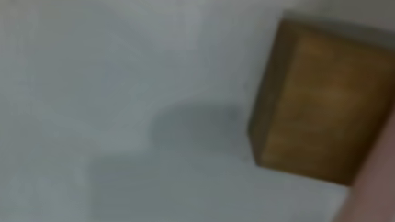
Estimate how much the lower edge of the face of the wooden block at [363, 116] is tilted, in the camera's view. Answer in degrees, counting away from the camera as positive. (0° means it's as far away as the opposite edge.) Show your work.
Normal (right, down, forward): (-0.11, 0.21, -0.97)
Result: 13
